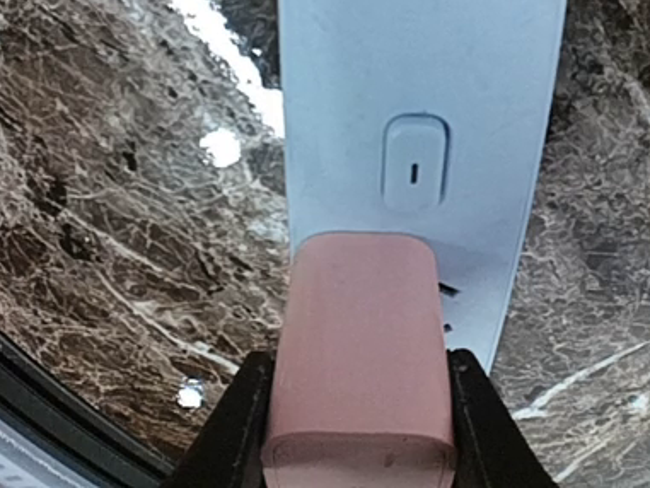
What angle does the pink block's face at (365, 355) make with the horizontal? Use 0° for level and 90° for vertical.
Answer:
84°.
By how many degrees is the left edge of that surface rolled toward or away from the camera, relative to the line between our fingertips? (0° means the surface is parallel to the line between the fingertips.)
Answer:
Toward by 2°.
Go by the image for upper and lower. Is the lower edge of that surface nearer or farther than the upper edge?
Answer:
Nearer.
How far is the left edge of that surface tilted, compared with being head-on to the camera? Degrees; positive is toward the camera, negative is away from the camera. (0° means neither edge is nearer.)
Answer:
3
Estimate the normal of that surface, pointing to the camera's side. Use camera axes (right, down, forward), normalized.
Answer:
x=-0.01, y=-0.69, z=-0.72
